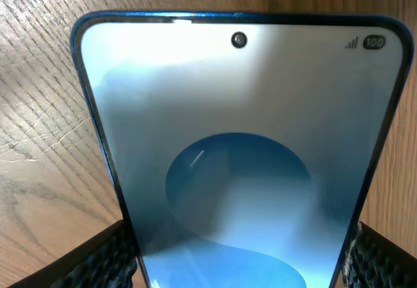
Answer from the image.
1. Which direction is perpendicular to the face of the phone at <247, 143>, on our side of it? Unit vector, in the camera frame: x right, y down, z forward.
[-0.15, 0.43, -0.89]
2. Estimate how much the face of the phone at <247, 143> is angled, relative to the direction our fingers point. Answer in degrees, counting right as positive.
-2
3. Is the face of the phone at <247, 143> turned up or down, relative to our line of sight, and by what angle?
25° down
